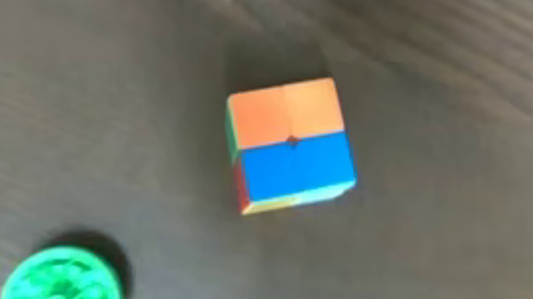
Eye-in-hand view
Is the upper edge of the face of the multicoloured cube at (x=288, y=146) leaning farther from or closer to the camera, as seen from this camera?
farther from the camera

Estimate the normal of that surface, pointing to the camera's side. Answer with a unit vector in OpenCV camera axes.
(0.09, -0.20, -0.98)

